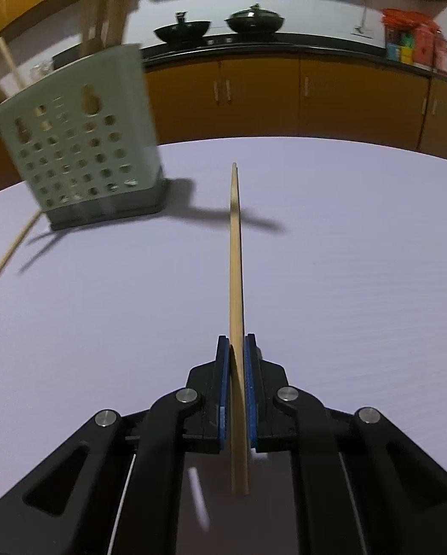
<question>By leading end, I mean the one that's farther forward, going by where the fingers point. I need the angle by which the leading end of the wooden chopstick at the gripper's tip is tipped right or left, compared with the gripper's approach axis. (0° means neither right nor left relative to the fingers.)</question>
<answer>left by 1 degree</answer>
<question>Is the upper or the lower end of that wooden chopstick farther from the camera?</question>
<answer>the upper end</answer>
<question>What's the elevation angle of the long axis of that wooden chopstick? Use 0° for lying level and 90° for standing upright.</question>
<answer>1 degree</answer>
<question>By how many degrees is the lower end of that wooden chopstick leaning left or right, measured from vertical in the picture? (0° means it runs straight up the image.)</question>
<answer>right by 1 degree</answer>
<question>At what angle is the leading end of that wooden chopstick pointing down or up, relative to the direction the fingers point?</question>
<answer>up by 34 degrees</answer>
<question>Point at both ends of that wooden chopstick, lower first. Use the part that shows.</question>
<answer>x=240, y=495 and x=233, y=163</answer>
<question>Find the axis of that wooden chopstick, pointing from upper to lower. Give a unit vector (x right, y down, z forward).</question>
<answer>(-0.02, 0.75, -0.66)</answer>
